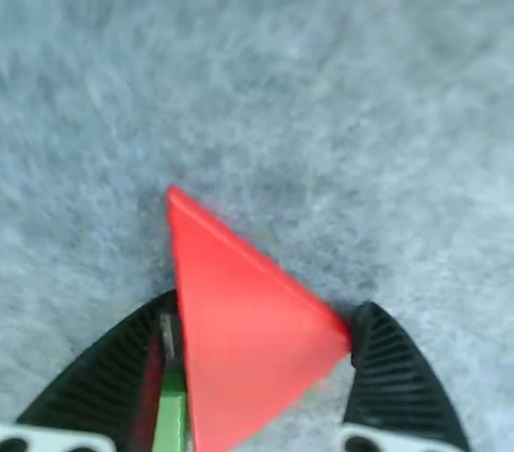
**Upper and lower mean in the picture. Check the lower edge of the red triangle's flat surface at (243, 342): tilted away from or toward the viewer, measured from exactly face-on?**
away

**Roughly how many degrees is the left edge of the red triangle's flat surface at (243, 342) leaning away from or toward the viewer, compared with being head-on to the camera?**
2 degrees toward

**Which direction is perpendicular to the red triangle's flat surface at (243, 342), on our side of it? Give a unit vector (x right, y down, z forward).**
(0.06, 0.37, -0.93)

